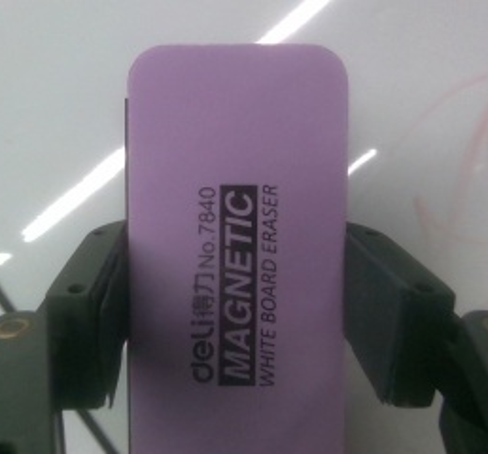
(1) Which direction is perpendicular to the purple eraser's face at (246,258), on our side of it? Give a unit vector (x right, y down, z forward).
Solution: (0.12, 0.01, -0.99)
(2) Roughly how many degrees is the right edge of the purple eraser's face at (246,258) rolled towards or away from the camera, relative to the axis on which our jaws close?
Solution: 0 degrees
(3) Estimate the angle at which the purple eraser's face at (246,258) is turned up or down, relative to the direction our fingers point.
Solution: up by 17 degrees
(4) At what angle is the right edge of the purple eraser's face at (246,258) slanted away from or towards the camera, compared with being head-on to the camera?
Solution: away by 7 degrees
